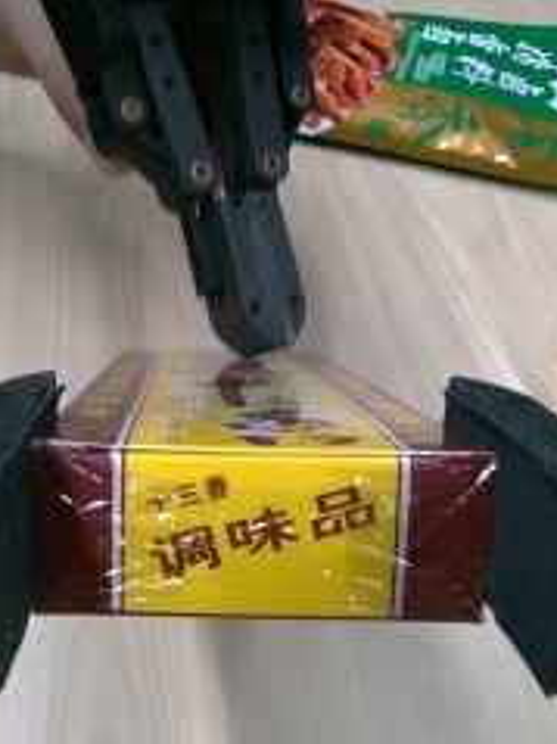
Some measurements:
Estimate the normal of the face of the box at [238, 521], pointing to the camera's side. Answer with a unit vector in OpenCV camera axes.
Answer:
x=0.14, y=0.18, z=-0.97
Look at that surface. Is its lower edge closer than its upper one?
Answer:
No.
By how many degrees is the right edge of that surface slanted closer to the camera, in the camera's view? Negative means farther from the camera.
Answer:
-5
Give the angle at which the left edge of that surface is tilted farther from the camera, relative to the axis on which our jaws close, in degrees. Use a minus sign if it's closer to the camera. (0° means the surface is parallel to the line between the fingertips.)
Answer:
0
